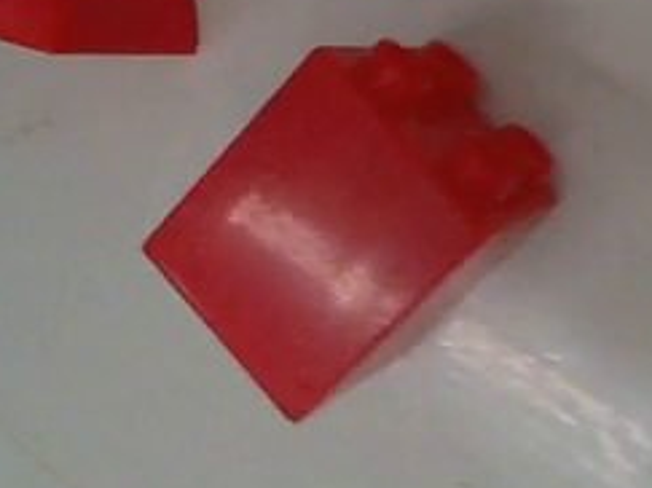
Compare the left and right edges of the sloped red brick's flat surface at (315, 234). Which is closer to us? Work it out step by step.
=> Normal (right, down, forward): (-0.48, 0.17, -0.86)
Result: The right edge
